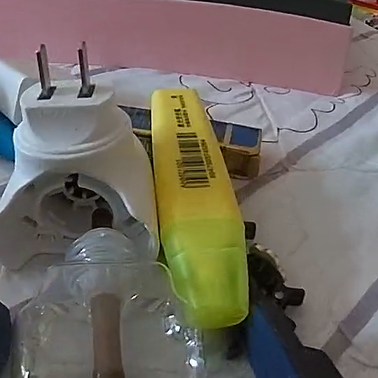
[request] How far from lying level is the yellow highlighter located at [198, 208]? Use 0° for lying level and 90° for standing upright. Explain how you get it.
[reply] Ends: upper [172, 86]; lower [220, 331]
Axis, lower to upper (right, down, forward): [-0.13, -0.71, 0.69]
Up: [0.09, -0.75, -0.65]
Result: 4 degrees.
